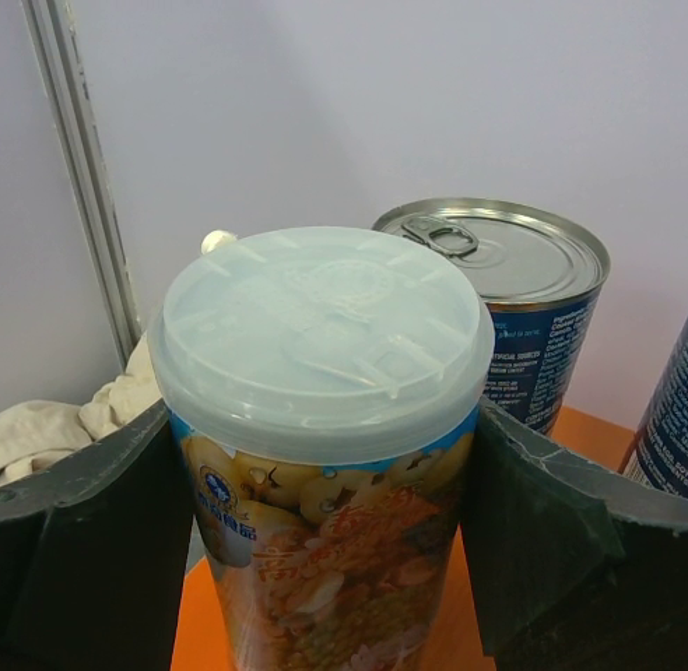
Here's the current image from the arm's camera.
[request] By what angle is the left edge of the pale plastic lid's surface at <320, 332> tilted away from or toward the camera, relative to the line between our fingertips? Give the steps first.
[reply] Normal (right, down, forward): (0.03, -0.77, -0.64)
Line between the fingertips: (1.00, 0.00, 0.02)
Result: 1° toward
